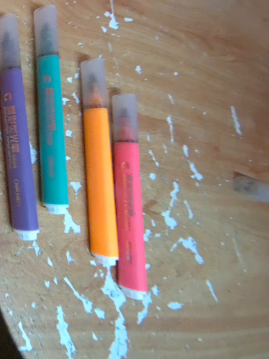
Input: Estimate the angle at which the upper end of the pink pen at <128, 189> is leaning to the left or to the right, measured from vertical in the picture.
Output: 4 deg left
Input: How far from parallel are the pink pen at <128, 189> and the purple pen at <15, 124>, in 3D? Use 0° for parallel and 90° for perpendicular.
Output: 9 deg
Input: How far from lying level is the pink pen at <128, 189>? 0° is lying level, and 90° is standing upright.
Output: 2 deg
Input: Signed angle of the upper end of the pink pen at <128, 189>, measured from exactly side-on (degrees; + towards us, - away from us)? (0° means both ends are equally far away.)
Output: -3
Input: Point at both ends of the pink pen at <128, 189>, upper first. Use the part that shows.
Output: <121, 94> and <136, 299>
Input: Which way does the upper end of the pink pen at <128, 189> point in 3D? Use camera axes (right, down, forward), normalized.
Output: (-0.01, -1.00, 0.07)
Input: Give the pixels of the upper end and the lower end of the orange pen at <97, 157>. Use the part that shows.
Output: <91, 59> and <105, 266>
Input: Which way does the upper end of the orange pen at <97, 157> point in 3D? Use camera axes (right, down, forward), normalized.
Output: (-0.02, -1.00, 0.01)
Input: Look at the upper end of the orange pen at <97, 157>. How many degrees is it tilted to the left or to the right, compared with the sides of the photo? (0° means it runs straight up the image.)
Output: 4 deg left
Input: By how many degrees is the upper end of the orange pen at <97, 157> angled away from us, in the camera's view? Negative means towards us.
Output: 4
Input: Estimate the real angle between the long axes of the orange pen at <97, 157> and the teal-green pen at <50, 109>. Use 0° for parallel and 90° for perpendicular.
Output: 2 deg
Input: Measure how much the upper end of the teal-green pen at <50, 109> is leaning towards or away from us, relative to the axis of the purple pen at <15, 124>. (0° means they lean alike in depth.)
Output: 3 deg away
